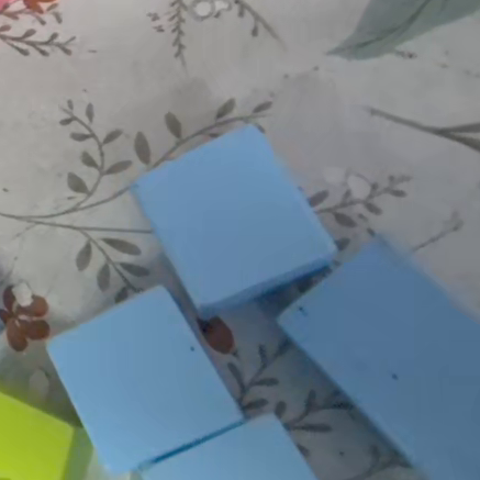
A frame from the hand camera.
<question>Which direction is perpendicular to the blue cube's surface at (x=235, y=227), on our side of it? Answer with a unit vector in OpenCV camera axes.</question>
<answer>[0.01, -0.16, -0.99]</answer>
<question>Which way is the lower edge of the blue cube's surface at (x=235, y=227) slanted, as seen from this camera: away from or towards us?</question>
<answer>Towards us</answer>
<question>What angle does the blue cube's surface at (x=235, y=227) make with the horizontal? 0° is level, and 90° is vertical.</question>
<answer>1°</answer>
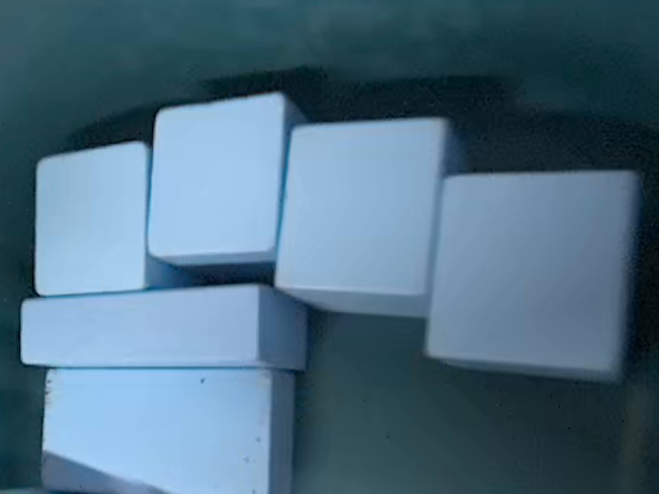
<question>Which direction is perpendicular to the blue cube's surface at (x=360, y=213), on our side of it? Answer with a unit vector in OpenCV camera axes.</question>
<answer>[-0.31, -0.19, -0.93]</answer>
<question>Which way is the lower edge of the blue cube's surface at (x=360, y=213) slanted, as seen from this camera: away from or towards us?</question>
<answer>Towards us</answer>
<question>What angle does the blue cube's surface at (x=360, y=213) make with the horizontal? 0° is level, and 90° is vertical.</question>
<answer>2°</answer>
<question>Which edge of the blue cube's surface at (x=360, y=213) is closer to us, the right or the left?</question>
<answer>The right edge</answer>
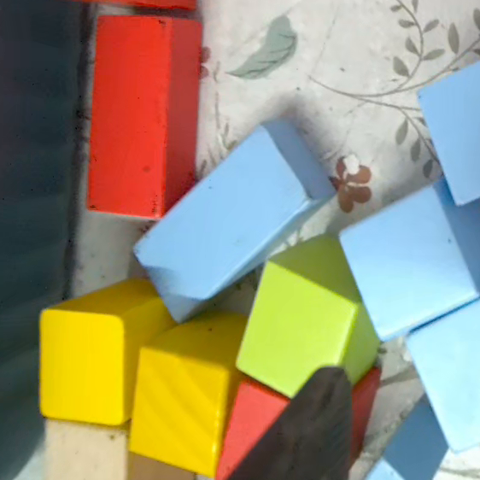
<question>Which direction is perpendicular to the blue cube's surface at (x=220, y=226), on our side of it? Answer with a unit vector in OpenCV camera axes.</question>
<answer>[-0.59, 0.19, -0.79]</answer>
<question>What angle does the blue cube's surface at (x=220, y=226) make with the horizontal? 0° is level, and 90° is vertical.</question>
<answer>1°</answer>
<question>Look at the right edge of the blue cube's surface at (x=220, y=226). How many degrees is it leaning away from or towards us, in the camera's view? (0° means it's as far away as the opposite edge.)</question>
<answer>38° towards us</answer>
